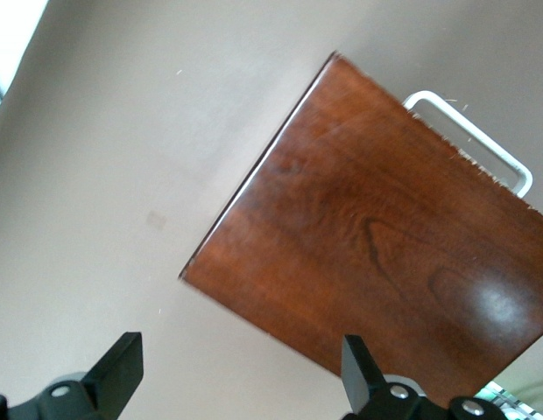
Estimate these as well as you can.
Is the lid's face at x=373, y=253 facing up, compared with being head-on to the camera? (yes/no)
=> no
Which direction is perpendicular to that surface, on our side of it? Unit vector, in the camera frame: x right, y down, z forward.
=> (-0.02, 0.26, -0.96)
